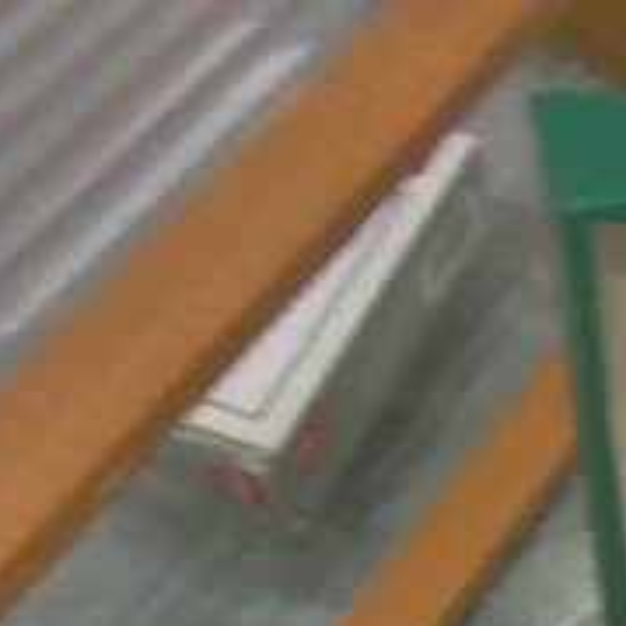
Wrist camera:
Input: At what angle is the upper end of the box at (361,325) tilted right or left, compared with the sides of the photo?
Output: right by 37°
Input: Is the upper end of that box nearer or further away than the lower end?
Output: further away
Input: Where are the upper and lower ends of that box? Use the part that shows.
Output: (489,153) and (231,499)
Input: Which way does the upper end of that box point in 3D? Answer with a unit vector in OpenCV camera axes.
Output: [0.50, -0.68, 0.53]
